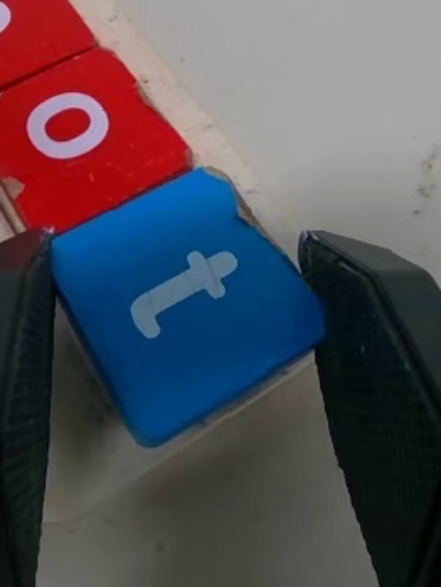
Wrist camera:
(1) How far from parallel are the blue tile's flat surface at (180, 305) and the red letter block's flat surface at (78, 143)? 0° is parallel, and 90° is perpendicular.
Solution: 3 deg
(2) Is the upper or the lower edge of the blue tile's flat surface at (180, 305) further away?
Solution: upper
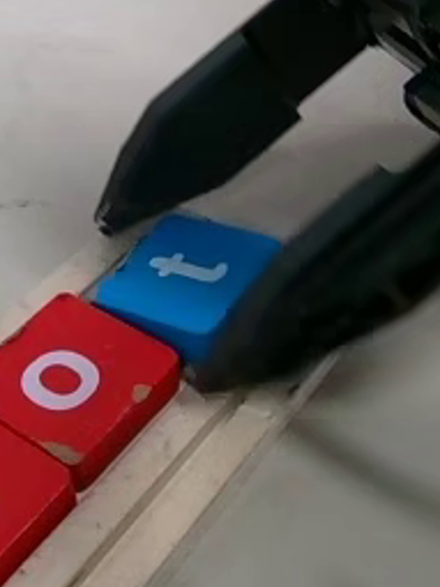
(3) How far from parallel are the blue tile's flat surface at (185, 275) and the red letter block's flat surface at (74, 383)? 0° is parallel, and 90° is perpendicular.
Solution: 7 deg
